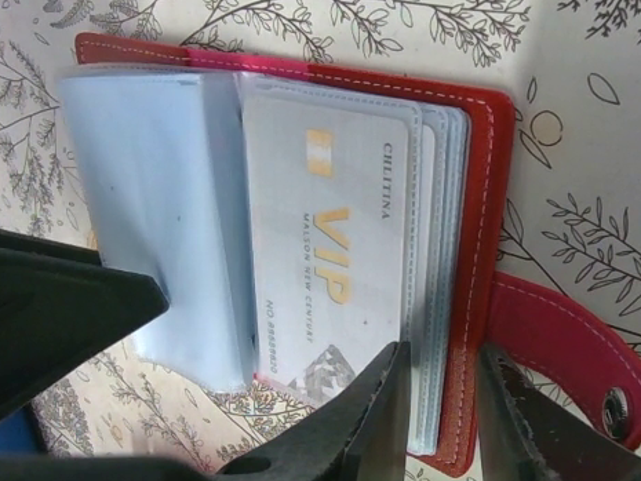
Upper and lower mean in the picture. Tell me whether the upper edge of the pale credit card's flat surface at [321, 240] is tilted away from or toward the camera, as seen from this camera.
toward
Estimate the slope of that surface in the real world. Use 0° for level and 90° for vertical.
2 deg
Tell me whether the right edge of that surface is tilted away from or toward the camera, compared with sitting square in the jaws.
toward
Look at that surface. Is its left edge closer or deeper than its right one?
deeper
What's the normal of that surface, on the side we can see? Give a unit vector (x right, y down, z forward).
[-0.66, 0.26, -0.71]
